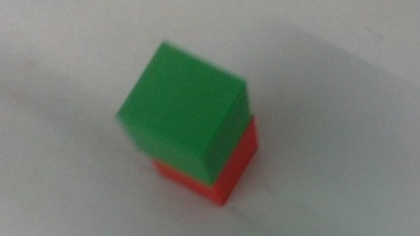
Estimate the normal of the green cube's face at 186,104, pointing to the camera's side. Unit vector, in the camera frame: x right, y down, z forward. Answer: (-0.17, -0.37, -0.91)
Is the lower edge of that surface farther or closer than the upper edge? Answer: closer
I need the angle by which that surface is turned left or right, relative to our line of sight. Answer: 13 deg left
